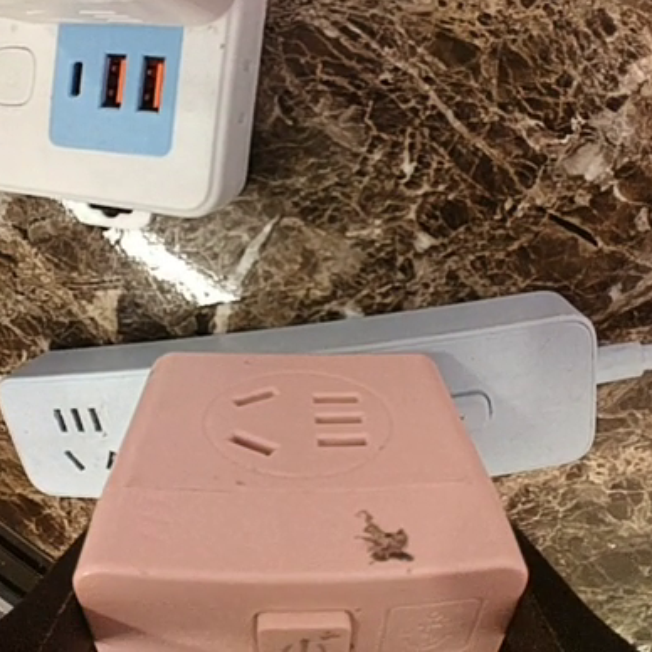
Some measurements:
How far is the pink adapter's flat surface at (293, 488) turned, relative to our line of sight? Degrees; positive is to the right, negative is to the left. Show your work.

Normal (right, down, forward): (0.04, -0.89, -0.44)
Result: 2

